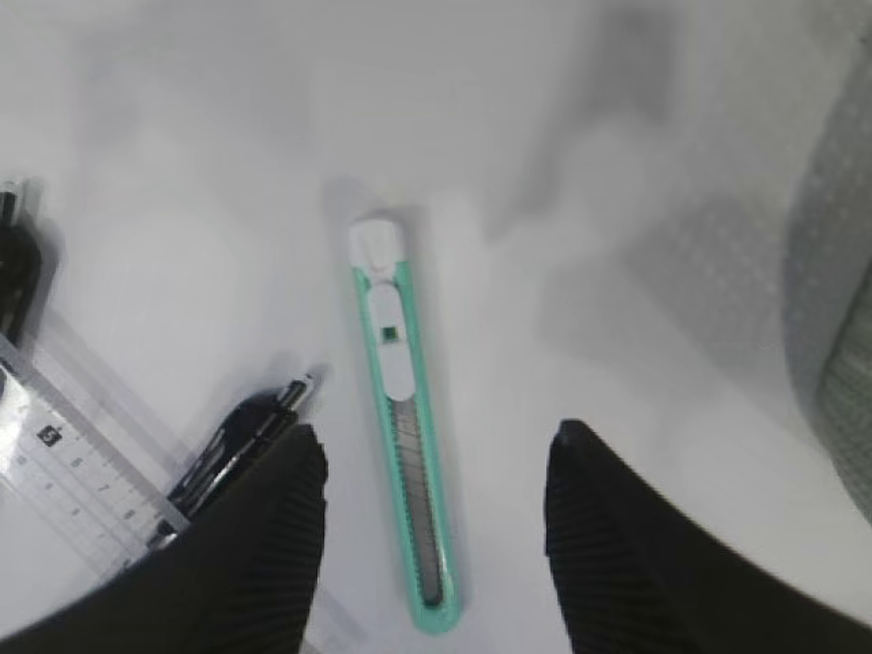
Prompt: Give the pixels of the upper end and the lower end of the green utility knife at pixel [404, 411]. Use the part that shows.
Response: [371, 213] and [441, 632]

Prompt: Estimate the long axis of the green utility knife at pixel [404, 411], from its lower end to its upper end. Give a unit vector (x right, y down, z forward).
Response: x=-0.14, y=-0.94, z=-0.30

